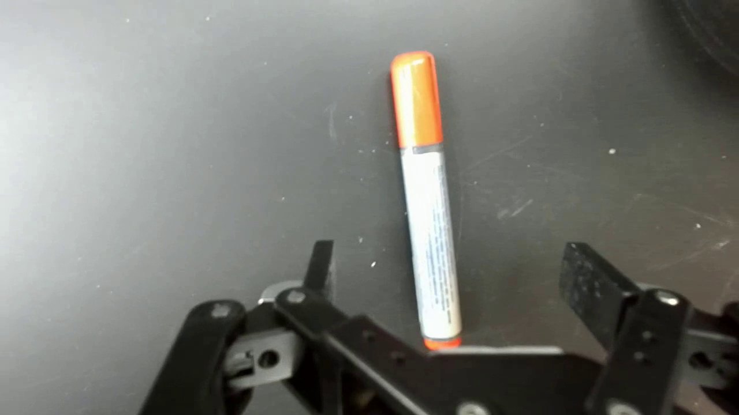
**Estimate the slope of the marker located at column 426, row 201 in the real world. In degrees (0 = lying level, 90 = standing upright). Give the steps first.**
Ends: upper column 410, row 52; lower column 442, row 349
Axis, lower to upper (right, down, forward): [-0.13, -0.97, -0.20]
Up: [0.05, 0.19, -0.98]
Result: 0 degrees

